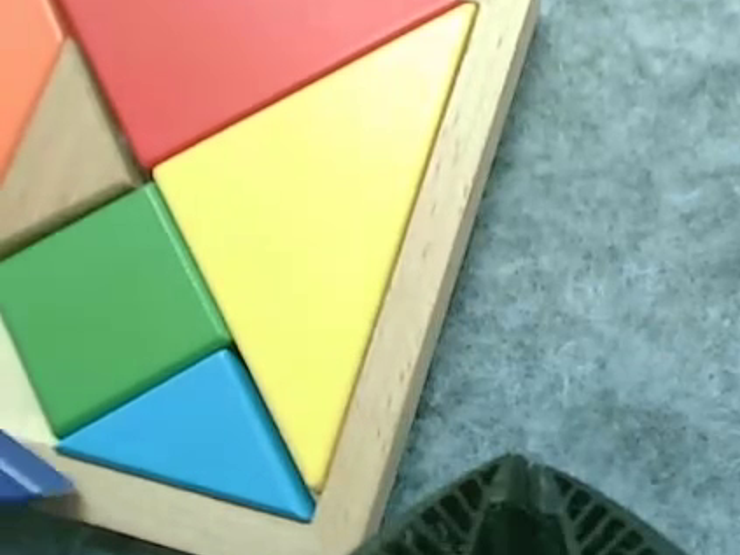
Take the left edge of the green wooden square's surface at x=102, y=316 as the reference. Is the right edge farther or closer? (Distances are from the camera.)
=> Closer
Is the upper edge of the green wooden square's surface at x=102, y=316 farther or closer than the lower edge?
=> Farther
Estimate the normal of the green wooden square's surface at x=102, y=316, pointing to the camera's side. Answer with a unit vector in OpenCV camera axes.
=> (-0.25, -0.27, -0.93)
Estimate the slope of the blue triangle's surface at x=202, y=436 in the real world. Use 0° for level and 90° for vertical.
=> 2 degrees
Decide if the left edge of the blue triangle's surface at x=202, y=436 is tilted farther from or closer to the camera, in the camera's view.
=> Farther
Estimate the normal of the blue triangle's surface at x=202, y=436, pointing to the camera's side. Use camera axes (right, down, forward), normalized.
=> (-0.25, -0.24, -0.94)
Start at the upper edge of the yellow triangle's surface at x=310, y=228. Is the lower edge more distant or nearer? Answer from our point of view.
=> Nearer
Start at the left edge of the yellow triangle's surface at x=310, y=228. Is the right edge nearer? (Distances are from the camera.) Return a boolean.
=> True
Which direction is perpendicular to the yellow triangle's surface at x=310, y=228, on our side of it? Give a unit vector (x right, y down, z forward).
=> (-0.24, -0.27, -0.93)
